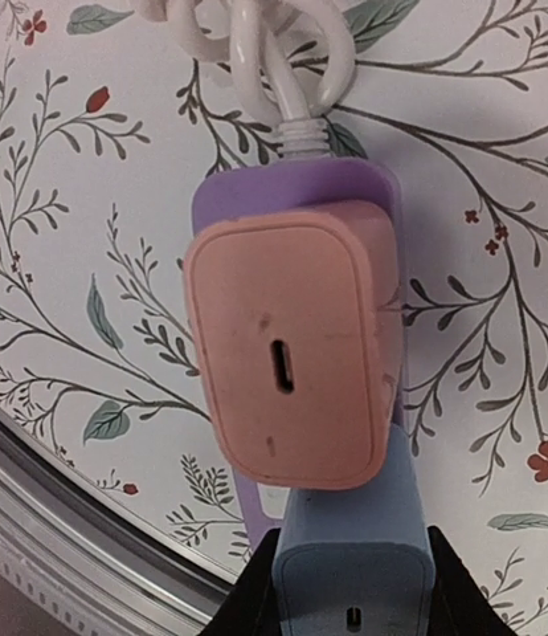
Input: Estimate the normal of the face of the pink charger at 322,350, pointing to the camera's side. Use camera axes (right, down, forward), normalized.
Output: (-0.28, 0.21, -0.93)
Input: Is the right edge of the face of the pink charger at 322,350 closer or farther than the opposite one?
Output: closer
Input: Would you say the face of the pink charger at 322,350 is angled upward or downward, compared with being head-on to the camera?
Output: down
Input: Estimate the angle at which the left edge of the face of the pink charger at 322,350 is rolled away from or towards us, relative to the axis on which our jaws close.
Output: away by 7°
